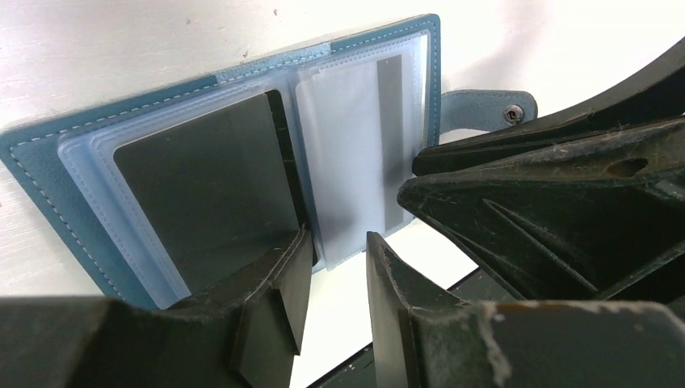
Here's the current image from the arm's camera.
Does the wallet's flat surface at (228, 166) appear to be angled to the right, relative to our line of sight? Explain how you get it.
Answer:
Normal (right, down, forward): x=0.54, y=0.37, z=-0.76
Result: yes
